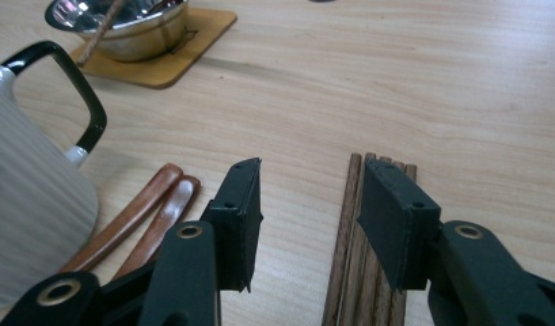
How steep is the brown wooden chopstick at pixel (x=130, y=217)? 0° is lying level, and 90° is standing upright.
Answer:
1 degree
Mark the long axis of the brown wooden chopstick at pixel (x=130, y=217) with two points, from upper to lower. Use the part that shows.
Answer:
(x=178, y=166) and (x=71, y=278)
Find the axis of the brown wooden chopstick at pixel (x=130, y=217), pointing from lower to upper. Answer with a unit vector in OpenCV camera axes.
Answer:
(0.51, -0.70, 0.50)
